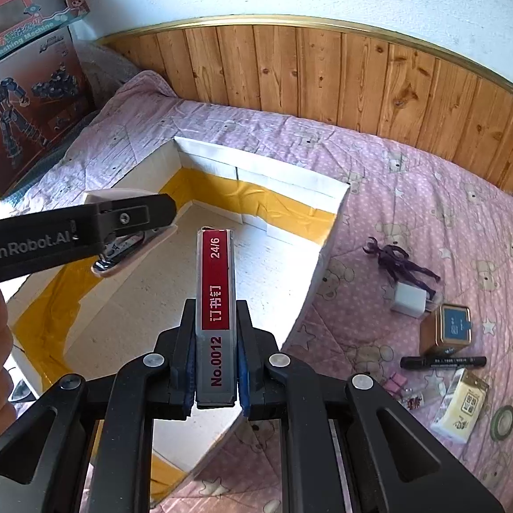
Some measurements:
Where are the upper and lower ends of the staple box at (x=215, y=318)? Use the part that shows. (x=215, y=228) and (x=216, y=408)
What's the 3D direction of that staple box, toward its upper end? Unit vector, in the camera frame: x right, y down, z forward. [-0.07, -0.92, 0.39]
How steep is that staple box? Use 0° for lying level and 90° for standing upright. 11°
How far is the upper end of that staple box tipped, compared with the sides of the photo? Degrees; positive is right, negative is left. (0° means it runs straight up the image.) -1
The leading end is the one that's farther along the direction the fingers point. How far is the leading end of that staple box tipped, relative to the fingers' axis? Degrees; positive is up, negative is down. 48
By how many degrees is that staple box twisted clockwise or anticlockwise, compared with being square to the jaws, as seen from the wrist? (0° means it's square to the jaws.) anticlockwise by 1°
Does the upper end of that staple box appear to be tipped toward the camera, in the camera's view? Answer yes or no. no
